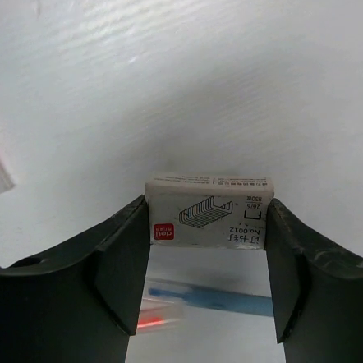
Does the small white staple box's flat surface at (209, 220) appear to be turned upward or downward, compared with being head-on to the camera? Down.
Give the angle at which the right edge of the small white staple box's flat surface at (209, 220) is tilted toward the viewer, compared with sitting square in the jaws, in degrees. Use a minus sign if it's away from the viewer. 1
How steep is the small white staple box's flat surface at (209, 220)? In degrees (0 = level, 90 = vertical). 10°.
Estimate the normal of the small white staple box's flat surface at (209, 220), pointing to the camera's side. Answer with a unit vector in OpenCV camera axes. x=-0.14, y=0.40, z=-0.90
